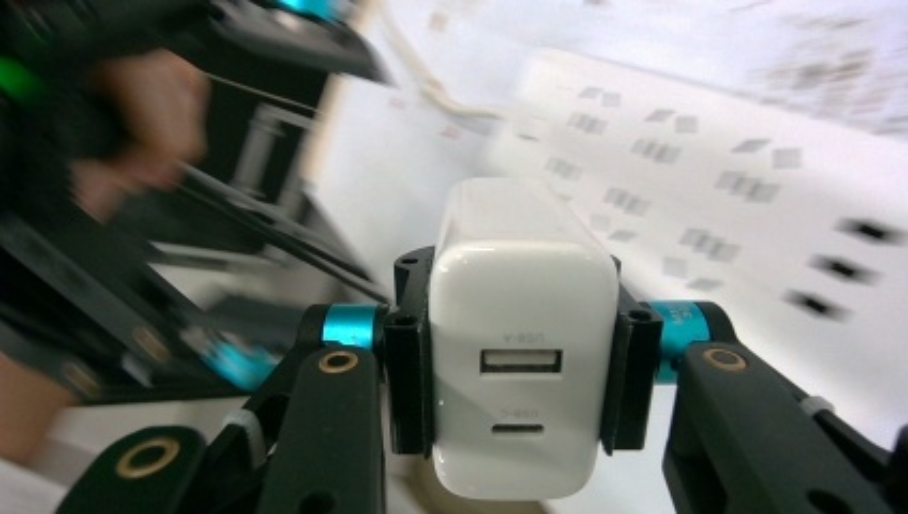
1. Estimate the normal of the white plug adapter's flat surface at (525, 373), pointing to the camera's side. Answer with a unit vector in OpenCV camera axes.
(-0.02, 0.30, -0.95)
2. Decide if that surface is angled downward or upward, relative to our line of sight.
Downward
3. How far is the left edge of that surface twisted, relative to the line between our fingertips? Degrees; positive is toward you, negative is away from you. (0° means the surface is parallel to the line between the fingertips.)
-2
